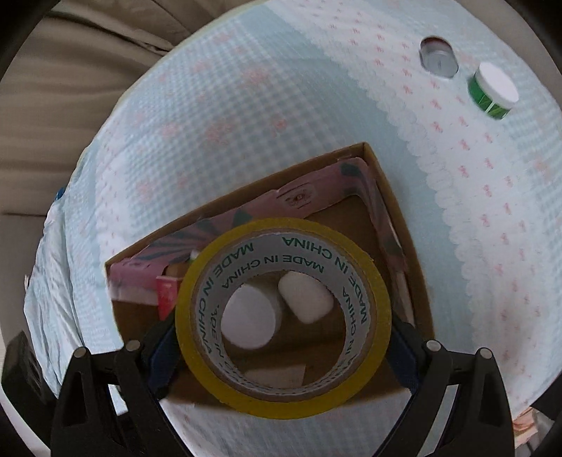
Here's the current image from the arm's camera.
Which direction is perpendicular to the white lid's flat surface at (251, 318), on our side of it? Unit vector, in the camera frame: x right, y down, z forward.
[-0.29, -0.12, -0.95]
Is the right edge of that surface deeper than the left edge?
no
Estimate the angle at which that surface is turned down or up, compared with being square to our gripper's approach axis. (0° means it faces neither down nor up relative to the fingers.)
up by 20°
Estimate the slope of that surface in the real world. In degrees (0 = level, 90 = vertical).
2°
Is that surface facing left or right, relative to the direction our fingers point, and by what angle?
left by 18°
